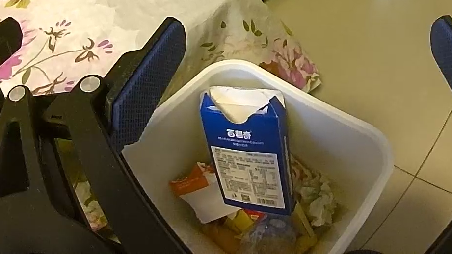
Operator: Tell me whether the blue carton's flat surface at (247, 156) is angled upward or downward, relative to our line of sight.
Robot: down
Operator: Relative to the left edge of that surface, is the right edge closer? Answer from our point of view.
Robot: yep
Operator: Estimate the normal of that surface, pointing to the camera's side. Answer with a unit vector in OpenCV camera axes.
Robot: (-0.41, 0.48, -0.78)
